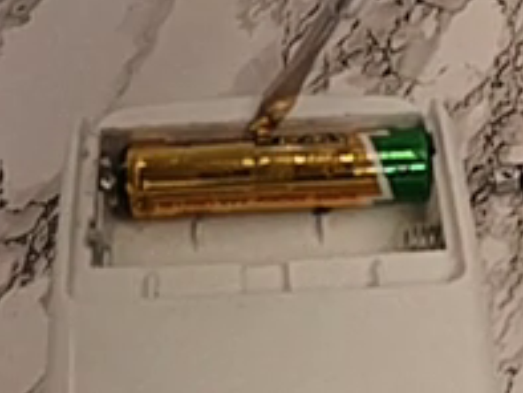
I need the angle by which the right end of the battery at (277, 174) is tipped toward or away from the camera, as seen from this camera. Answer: Toward the camera by 1°
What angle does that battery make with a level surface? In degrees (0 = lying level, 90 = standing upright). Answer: 6°
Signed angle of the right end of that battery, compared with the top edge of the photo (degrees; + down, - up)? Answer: -4
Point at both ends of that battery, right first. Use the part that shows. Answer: (435, 162) and (119, 186)
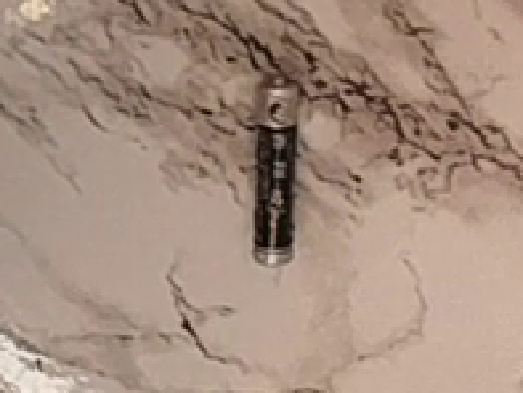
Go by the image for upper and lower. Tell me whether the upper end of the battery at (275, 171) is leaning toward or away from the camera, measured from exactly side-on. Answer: Toward the camera
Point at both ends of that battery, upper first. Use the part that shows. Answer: (277, 78) and (271, 264)
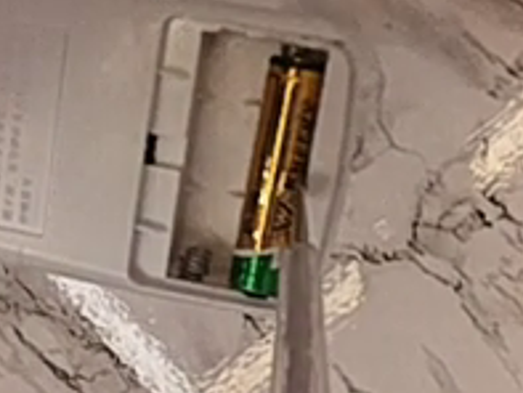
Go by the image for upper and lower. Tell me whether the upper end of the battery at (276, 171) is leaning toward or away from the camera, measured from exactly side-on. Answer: Toward the camera
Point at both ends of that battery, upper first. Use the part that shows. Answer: (303, 47) and (249, 295)
